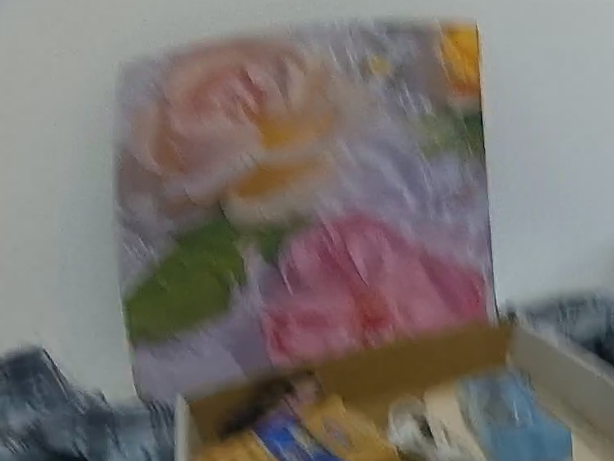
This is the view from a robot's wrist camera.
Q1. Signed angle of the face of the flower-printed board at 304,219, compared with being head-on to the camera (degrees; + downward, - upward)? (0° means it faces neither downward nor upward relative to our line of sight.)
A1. -9

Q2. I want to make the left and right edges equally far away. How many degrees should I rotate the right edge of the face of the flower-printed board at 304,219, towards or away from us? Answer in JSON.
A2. {"turn": "none", "degrees": 0}

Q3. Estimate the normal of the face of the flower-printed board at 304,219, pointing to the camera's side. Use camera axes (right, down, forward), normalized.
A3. (0.01, -0.13, -0.99)

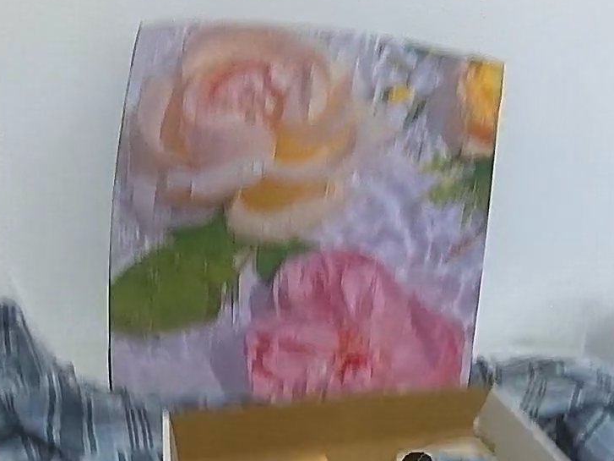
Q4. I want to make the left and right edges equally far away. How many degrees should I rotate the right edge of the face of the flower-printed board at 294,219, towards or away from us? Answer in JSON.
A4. {"turn": "towards", "degrees": 5}

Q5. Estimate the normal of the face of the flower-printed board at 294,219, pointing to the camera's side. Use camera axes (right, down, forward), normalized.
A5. (0.11, -0.02, -0.99)

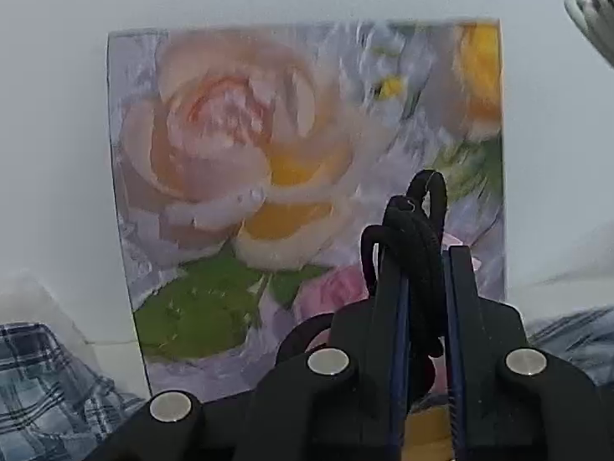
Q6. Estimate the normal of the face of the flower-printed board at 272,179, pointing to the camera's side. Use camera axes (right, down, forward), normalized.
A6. (0.03, 0.21, -0.98)

